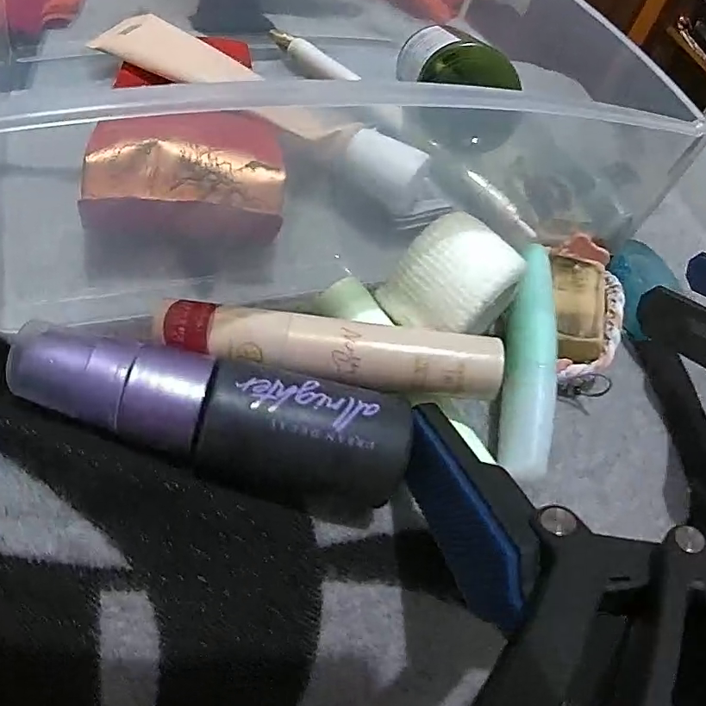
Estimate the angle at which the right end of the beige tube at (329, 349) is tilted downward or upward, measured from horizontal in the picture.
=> Down by 9 deg
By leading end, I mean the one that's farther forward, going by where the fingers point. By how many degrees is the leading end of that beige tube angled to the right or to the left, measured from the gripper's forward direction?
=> Left by 71 deg
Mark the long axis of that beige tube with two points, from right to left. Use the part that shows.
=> (503, 373) and (154, 319)
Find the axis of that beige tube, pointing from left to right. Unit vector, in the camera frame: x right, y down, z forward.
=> x=0.99, y=0.16, z=0.03
